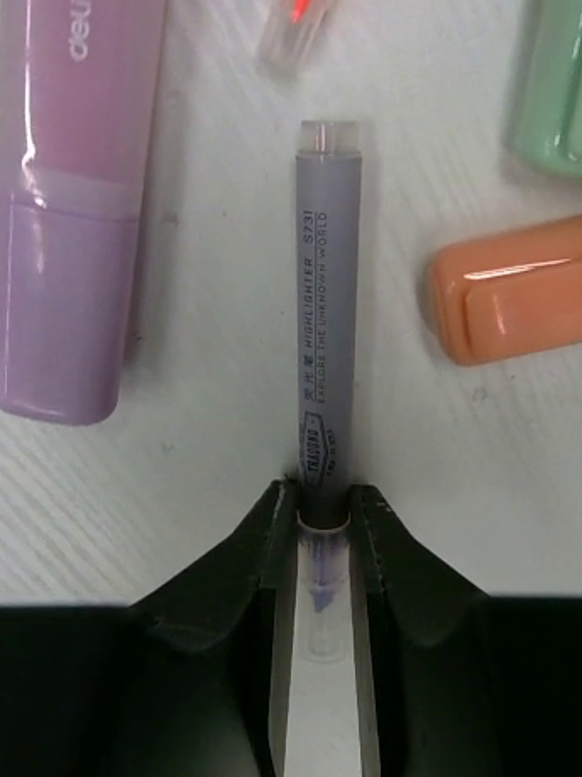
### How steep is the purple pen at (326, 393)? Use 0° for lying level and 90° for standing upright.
2 deg

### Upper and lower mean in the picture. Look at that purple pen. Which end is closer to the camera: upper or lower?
The upper end

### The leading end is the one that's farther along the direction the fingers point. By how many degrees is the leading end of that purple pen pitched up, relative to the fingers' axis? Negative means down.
69

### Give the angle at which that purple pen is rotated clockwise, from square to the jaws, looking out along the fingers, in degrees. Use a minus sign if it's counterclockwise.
2

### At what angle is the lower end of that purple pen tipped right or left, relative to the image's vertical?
Left by 1 deg

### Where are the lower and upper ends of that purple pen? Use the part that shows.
(322, 661) and (329, 122)

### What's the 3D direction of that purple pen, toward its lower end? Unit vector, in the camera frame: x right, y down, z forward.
x=0.01, y=0.89, z=0.45

